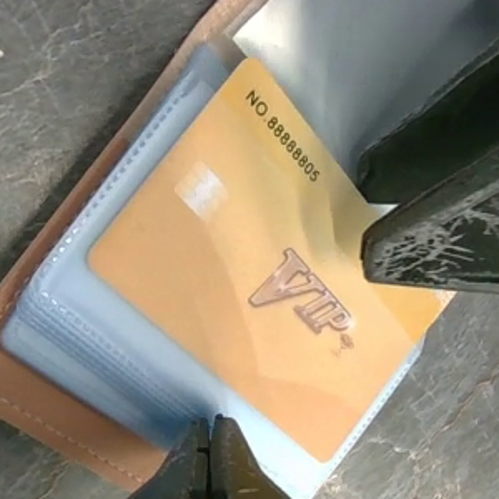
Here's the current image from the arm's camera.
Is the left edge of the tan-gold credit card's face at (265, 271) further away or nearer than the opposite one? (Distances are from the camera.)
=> nearer
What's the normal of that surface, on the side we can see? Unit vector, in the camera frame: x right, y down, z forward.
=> [0.52, 0.11, -0.85]
